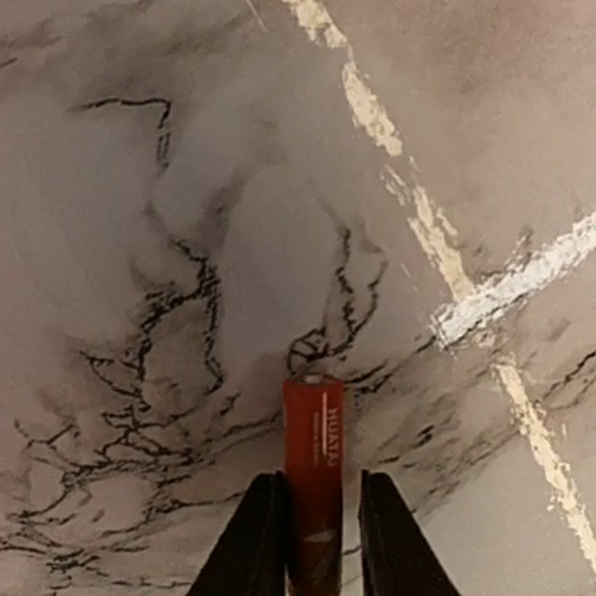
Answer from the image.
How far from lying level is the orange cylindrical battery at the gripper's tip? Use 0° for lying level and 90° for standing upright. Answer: 13°.
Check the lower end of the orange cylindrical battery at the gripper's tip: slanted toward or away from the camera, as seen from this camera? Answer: Away from the camera.
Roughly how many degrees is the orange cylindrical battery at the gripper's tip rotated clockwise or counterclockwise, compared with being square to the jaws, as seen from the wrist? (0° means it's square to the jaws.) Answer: 0°.
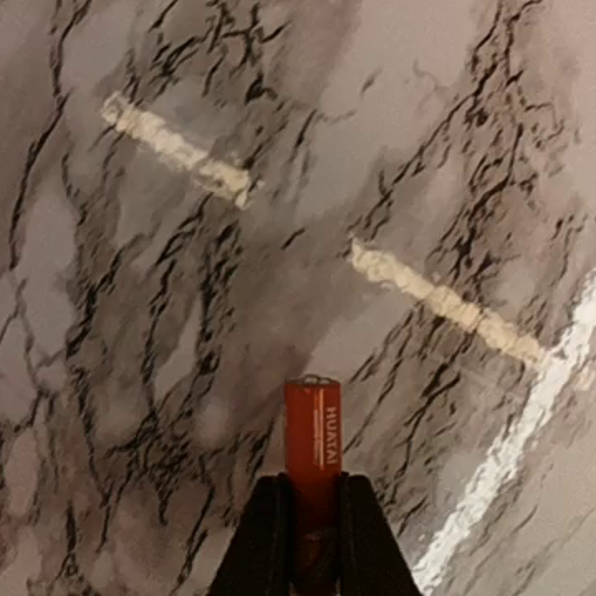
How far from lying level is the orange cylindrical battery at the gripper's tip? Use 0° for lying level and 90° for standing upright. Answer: 13°.
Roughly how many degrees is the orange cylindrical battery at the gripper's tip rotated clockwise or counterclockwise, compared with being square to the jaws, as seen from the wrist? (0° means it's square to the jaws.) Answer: Counterclockwise by 1°.
